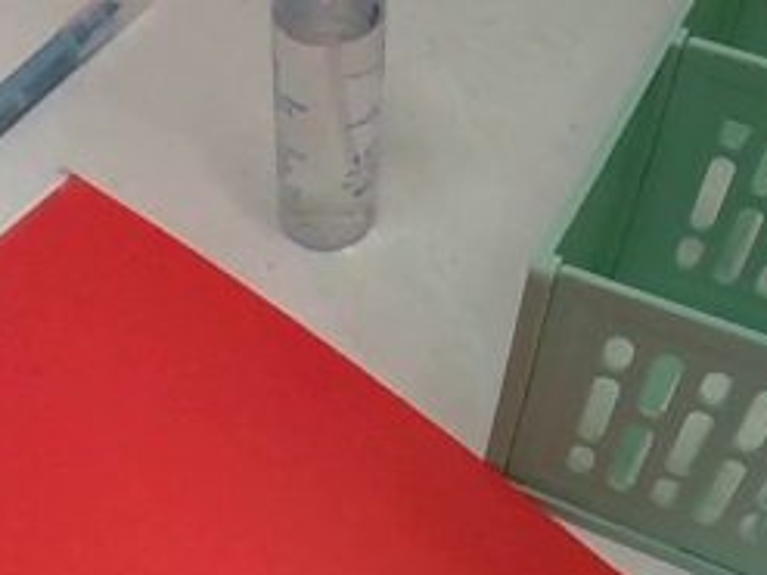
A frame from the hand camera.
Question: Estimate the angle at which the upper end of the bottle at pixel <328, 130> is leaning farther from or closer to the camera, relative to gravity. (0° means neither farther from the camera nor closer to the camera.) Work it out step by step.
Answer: Ends: upper <330, 0>; lower <325, 250>
Axis, lower to upper (right, down, forward): (0.04, -0.69, -0.73)
Up: (0.08, -0.65, -0.76)
Result: 3 degrees farther

